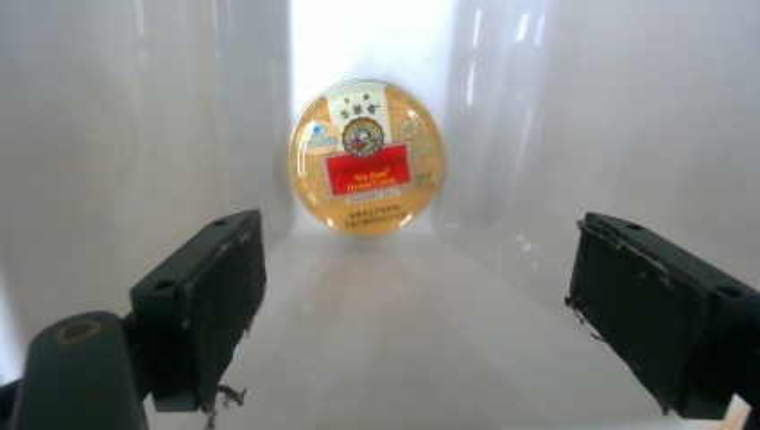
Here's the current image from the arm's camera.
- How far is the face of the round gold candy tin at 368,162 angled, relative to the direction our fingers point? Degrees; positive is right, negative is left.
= 4
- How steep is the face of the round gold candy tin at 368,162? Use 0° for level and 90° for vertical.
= 1°.
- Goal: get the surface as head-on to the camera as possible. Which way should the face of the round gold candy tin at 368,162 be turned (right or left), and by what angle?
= Turn it 3° left.
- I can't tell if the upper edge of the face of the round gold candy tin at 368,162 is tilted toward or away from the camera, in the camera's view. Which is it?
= Toward.
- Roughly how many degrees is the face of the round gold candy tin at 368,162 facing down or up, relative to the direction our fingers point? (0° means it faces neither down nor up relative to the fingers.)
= 2° down.
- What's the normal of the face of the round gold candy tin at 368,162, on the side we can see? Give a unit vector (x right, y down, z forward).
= (0.08, 0.33, -0.94)
